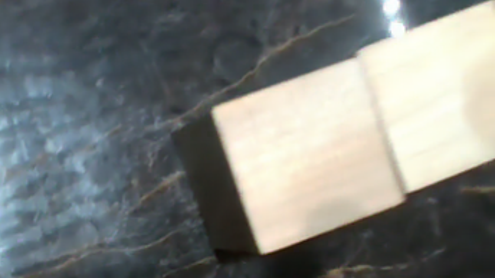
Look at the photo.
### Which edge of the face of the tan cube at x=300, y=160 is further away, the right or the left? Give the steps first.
Normal (right, down, forward): [0.36, -0.10, -0.93]
Result: Right.

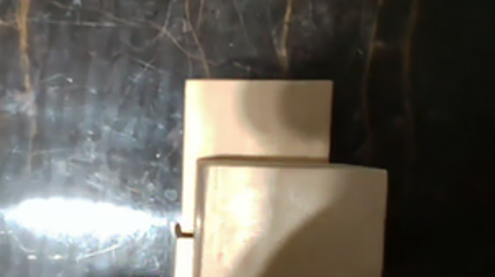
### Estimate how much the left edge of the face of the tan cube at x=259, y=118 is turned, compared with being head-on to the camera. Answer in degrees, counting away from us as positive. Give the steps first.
Normal (right, down, forward): [0.10, -0.04, -0.99]
Result: -7

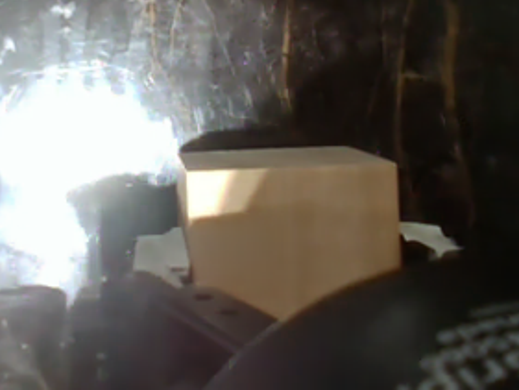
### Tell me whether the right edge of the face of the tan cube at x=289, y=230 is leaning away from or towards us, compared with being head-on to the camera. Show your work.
Normal (right, down, forward): [0.13, 0.06, -0.99]
Result: Away.

